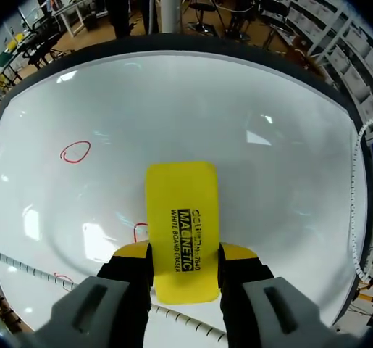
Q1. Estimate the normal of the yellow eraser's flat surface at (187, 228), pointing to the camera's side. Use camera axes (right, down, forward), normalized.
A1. [0.06, -0.18, -0.98]

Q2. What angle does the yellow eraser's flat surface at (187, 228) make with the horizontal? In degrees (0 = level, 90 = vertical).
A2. 1°

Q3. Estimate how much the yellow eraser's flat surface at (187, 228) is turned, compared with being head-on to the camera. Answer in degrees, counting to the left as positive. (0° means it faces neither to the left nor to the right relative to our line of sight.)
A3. -4

